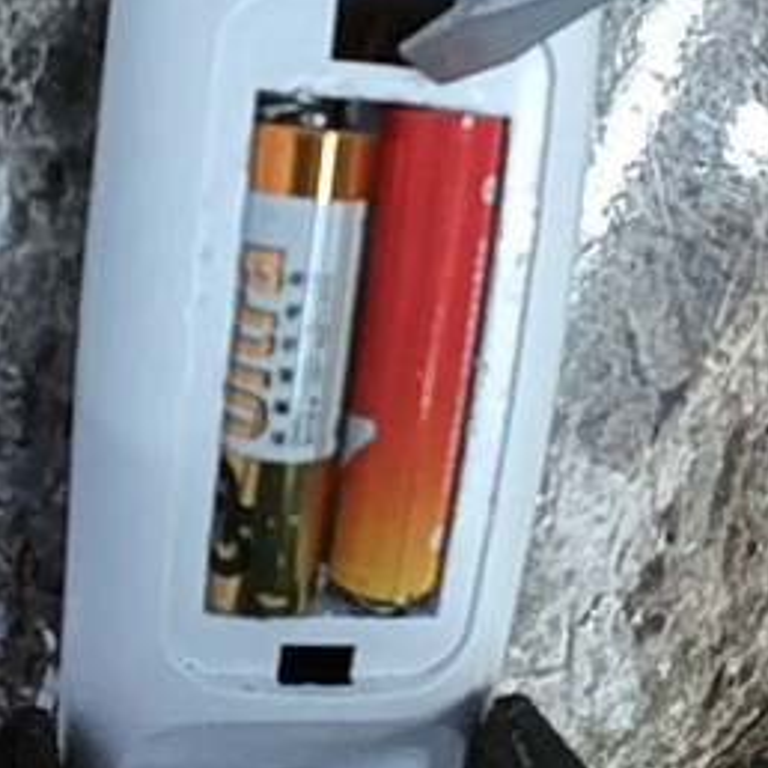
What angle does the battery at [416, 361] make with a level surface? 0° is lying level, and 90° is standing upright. 1°
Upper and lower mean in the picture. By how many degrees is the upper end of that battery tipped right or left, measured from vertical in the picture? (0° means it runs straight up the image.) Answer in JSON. {"direction": "right", "degrees": 8}
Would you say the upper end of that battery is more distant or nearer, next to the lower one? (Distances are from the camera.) nearer
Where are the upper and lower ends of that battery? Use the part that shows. [448, 112] and [377, 608]
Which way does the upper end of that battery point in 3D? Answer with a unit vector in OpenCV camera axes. [0.13, -0.96, -0.23]
